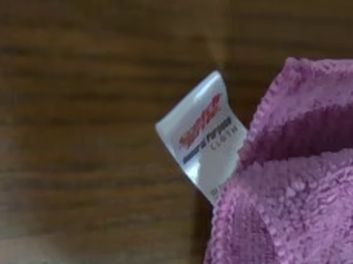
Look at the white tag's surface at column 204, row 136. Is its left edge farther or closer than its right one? Closer.
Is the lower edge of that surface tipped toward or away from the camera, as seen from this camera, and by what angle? 4° away from the camera.
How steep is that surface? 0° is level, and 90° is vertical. 0°.
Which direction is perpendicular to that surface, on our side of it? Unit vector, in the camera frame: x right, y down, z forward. [0.13, 0.06, -0.99]
